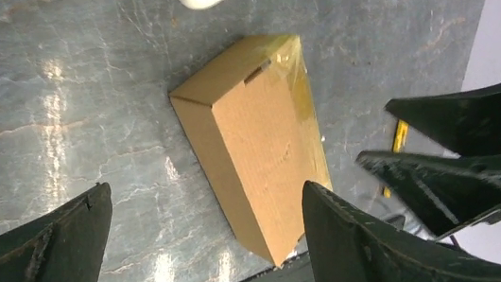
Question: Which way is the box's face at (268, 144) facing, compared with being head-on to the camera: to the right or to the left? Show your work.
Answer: Normal (right, down, forward): (0.71, 0.26, -0.66)
Result: Right.

